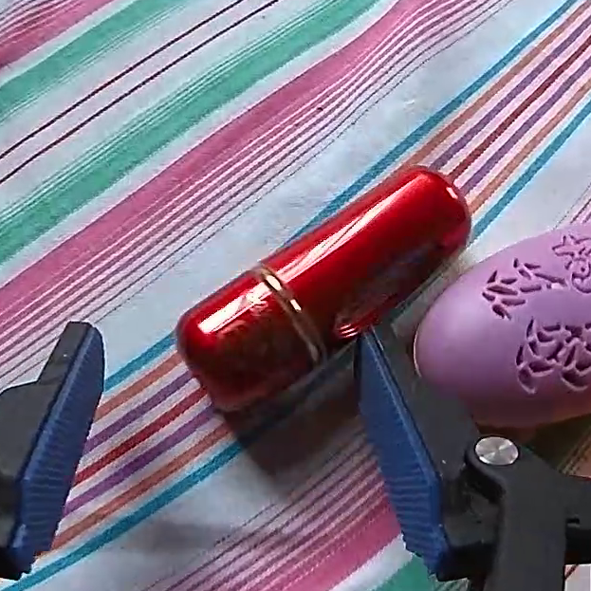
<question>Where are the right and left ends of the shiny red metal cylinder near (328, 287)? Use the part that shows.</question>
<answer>(456, 189) and (196, 378)</answer>
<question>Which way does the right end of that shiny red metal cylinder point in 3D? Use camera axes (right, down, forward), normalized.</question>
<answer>(0.79, -0.56, 0.24)</answer>
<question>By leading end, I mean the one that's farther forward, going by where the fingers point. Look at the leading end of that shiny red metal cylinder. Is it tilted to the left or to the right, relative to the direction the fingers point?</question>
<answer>To the right</answer>
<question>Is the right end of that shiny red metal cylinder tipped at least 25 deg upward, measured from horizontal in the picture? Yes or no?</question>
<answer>Yes</answer>
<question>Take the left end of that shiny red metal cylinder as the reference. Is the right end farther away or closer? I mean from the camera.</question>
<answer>Farther away</answer>
